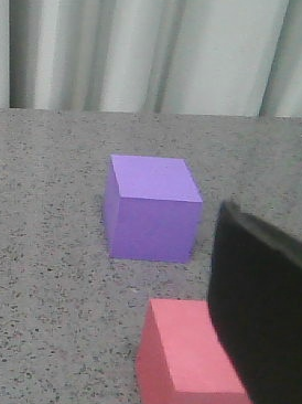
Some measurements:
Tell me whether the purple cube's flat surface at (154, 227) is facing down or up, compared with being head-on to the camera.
Down
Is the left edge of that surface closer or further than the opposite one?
Closer
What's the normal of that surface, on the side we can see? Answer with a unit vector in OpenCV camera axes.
[0.13, 0.58, -0.80]
